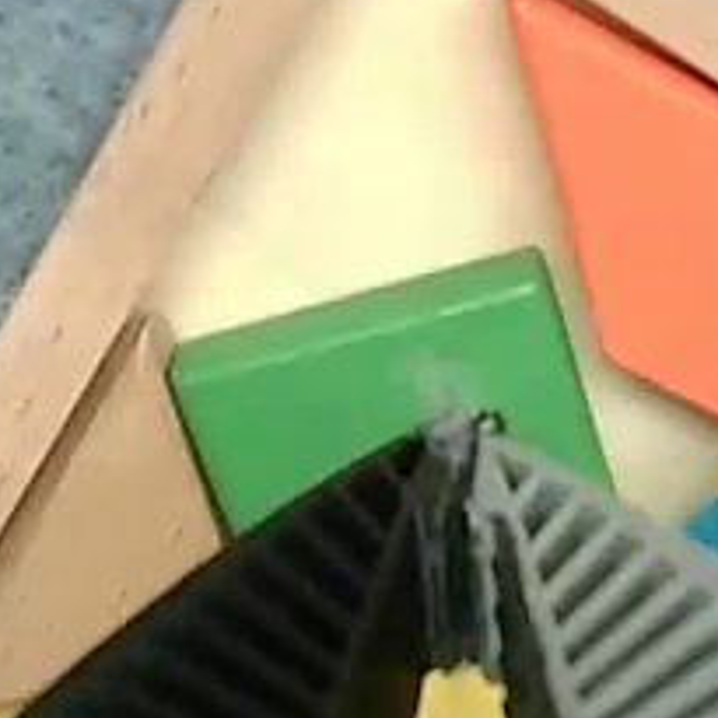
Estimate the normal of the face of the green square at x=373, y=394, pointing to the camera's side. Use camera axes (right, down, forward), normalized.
[-0.10, 0.43, -0.90]
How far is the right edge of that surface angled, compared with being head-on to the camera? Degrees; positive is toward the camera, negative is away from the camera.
6
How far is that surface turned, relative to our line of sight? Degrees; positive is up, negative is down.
-27
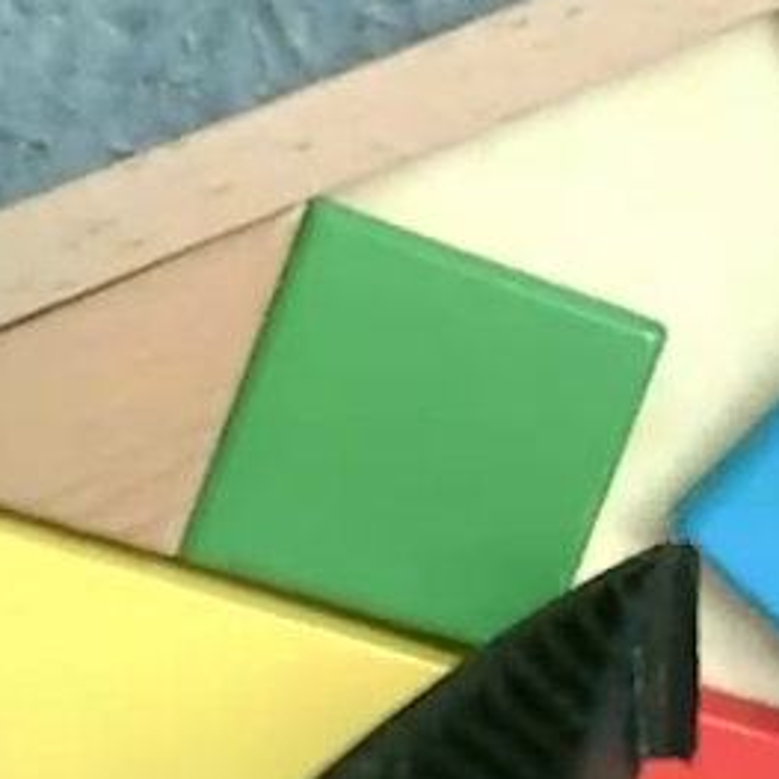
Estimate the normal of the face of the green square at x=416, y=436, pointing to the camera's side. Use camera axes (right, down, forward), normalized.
[-0.09, 0.14, -0.99]
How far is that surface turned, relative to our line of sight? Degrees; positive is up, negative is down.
-10
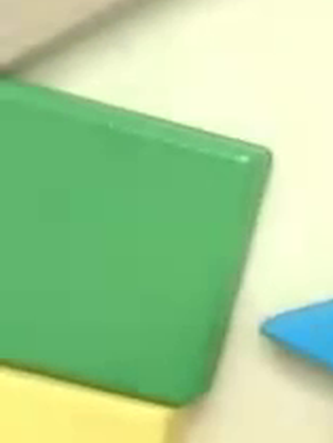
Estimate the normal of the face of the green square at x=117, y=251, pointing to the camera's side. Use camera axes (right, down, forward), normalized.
[-0.42, 0.13, -0.90]
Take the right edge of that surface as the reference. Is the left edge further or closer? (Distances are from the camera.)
further
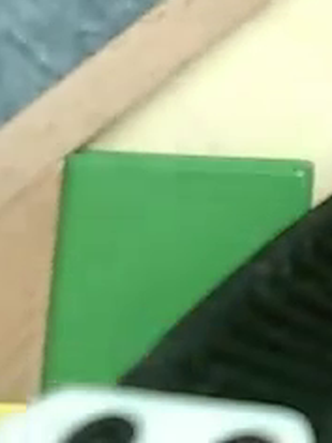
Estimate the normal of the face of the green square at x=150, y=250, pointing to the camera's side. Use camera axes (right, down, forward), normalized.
[-0.24, 0.15, -0.96]
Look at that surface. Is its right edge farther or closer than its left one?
closer
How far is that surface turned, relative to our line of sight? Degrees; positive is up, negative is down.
-11
